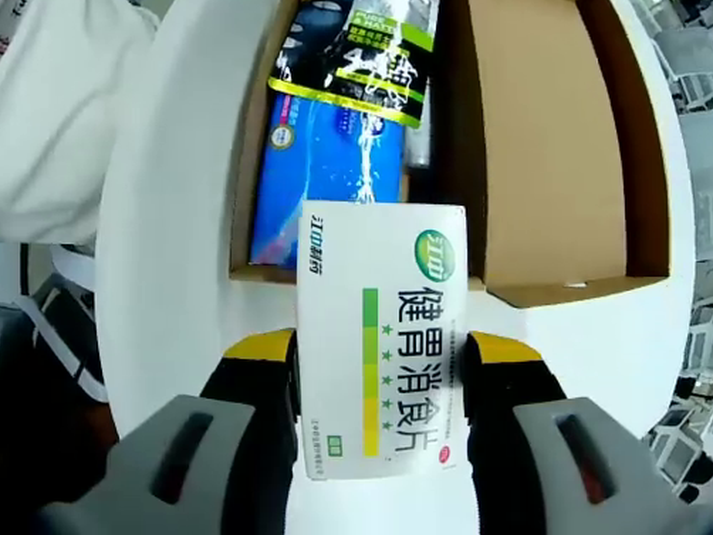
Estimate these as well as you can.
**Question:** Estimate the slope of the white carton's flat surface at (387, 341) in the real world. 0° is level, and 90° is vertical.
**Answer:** 9 deg

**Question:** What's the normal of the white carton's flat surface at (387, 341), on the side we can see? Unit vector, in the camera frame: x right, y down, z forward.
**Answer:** (0.05, -0.03, -1.00)

